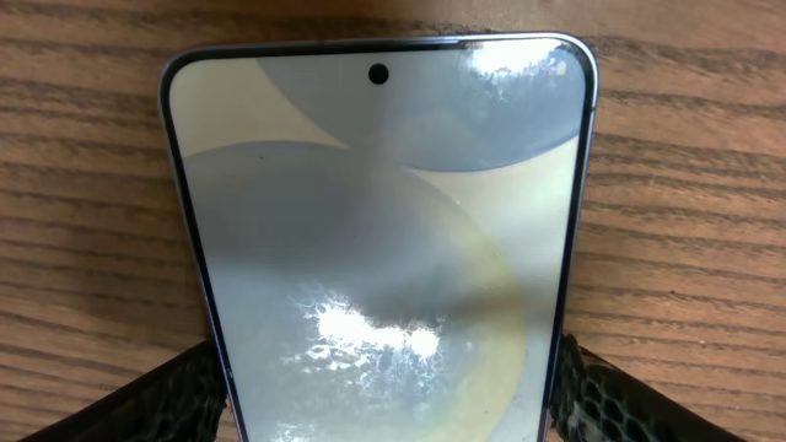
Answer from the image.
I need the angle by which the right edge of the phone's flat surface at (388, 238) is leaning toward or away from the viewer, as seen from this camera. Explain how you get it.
Normal (right, down, forward): [0.04, 0.33, -0.94]
Result: 2 degrees away from the viewer.
